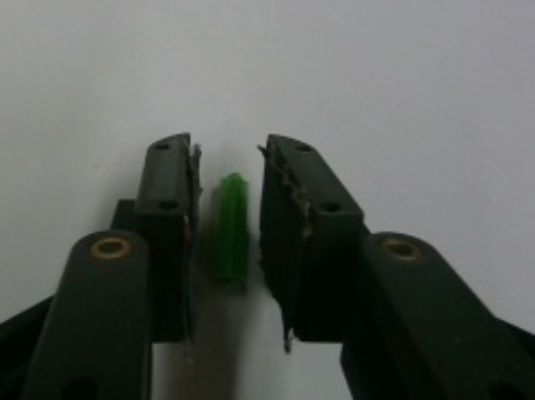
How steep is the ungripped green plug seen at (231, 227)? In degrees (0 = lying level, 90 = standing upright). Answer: 1°
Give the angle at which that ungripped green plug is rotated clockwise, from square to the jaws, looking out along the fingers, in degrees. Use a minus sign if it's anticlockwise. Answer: 5
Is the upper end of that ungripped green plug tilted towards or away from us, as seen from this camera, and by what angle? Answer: 14° away
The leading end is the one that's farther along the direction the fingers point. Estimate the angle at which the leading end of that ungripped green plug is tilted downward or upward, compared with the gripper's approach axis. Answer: 51° up
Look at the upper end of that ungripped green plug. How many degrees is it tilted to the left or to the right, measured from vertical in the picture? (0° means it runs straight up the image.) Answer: 2° right
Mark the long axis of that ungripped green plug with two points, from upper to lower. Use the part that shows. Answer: (233, 173) and (230, 283)
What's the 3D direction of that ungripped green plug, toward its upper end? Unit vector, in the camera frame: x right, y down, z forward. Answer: x=0.00, y=-0.95, z=0.30
